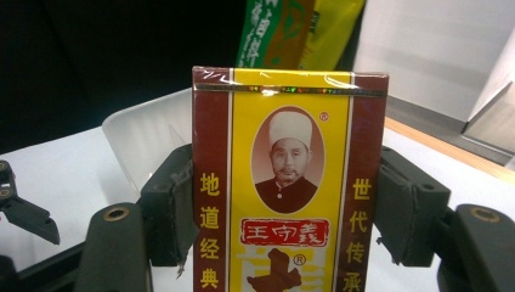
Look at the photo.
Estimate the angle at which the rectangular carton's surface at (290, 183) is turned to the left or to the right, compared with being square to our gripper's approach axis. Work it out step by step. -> Normal (right, down, forward): (0.00, 0.14, -0.99)
Fingers: (-0.01, -0.30, 0.96)
Result: 0°
